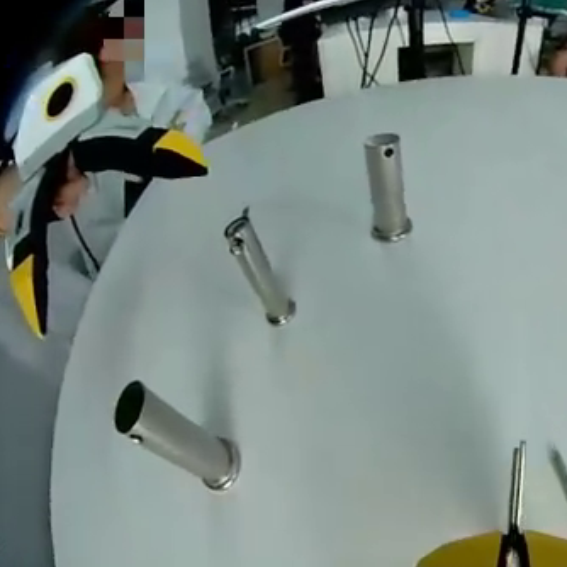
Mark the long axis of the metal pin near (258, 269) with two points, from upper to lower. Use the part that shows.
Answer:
(232, 217) and (286, 321)
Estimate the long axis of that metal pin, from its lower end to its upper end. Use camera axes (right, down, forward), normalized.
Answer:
x=-0.37, y=-0.67, z=-0.64
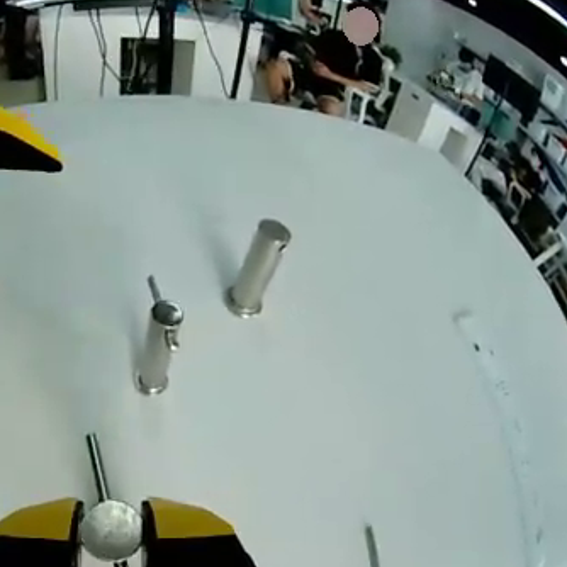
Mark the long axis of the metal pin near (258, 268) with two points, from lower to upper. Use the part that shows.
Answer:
(237, 315) and (278, 221)
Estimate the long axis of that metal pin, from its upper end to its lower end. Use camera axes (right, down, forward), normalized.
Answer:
x=-0.39, y=0.68, z=0.62
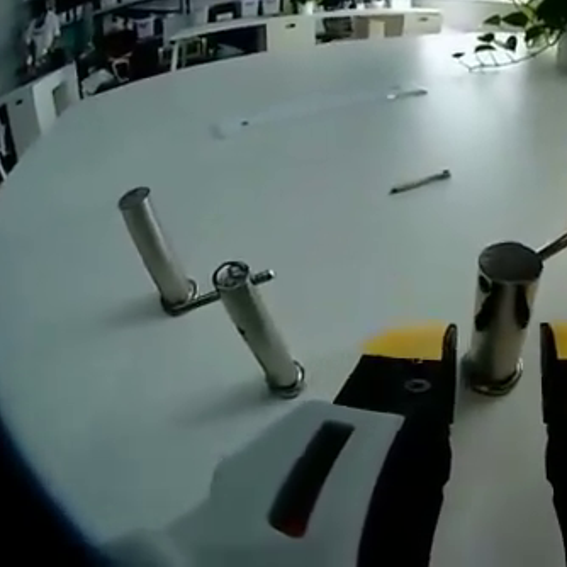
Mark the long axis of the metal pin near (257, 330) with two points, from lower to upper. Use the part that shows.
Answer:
(297, 395) and (225, 262)
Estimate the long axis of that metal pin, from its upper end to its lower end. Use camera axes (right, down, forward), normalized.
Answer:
x=0.24, y=0.70, z=0.67
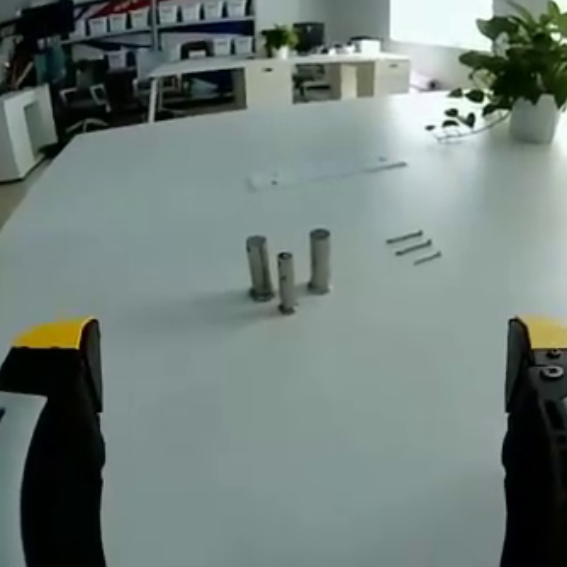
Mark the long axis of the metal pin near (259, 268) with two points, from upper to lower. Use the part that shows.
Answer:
(256, 236) and (263, 301)
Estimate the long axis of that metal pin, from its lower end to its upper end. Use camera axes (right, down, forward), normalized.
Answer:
x=-0.05, y=-0.78, z=-0.62
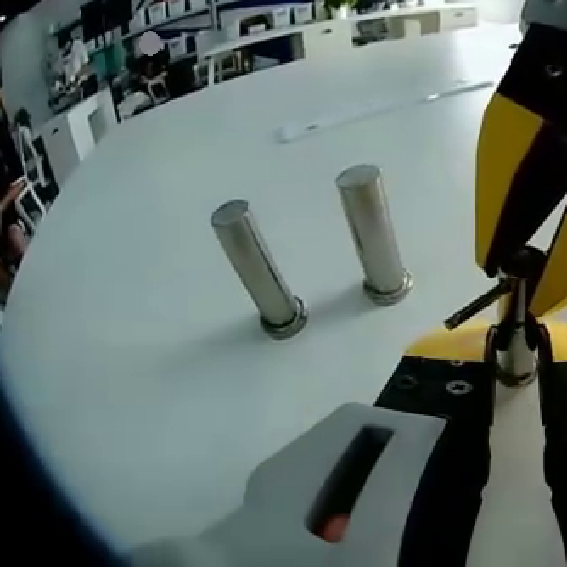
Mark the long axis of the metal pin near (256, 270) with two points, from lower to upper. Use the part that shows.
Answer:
(294, 334) and (225, 203)
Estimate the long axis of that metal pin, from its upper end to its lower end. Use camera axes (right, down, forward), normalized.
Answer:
x=0.37, y=0.71, z=0.60
